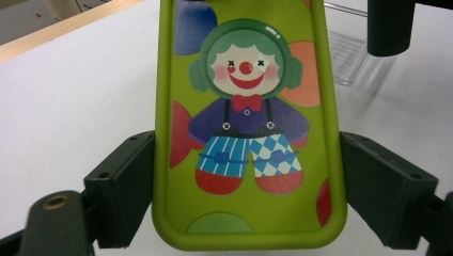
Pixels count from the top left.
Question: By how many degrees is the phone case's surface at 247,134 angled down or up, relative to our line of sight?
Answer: 7° up.

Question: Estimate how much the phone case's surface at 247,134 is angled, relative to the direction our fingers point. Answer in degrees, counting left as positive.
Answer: -2

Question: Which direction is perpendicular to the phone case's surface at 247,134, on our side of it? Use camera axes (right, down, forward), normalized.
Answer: x=0.03, y=-0.16, z=-0.99

